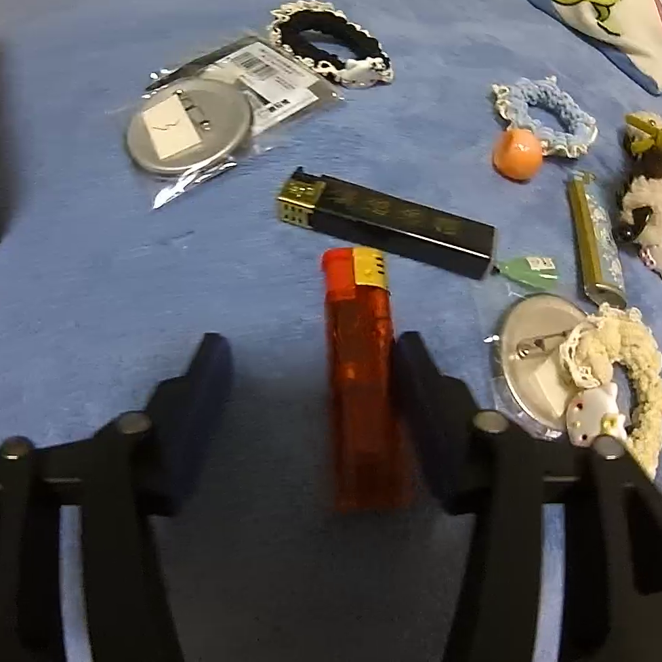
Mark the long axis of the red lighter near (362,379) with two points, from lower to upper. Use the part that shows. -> (373,509) and (349,247)
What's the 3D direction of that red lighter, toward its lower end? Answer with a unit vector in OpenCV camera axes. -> x=0.07, y=0.94, z=-0.33
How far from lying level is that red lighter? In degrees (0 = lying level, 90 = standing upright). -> 4 deg
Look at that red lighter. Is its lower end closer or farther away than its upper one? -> Closer
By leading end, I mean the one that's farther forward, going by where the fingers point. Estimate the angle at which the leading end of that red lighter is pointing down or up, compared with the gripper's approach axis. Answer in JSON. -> {"direction": "up", "degrees": 42}
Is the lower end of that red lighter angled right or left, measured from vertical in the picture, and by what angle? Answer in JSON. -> {"direction": "right", "degrees": 5}
